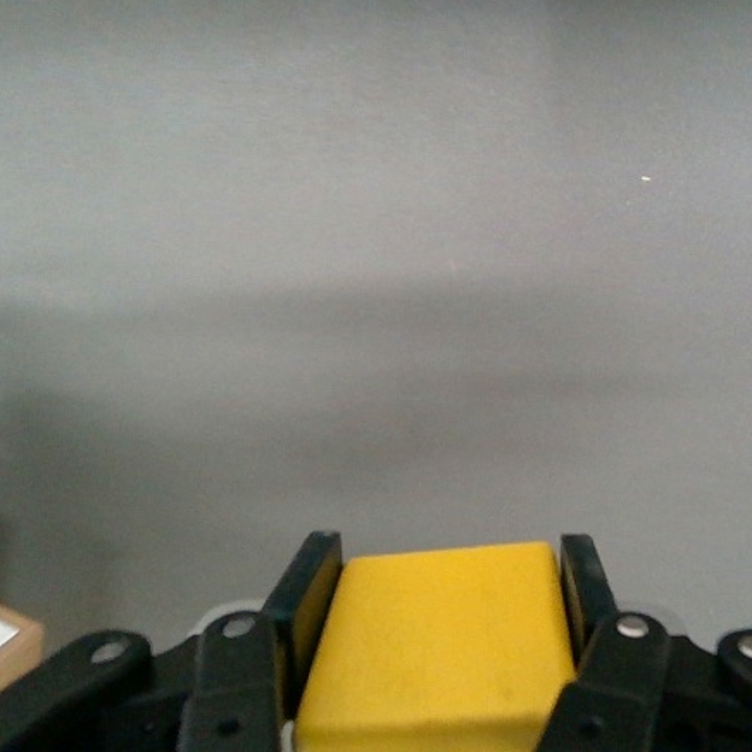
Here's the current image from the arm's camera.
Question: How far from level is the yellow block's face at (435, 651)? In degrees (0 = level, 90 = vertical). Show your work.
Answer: Normal (right, down, forward): [-0.13, -0.91, -0.39]
Up: [-0.36, 0.32, -0.87]
Result: 85 deg

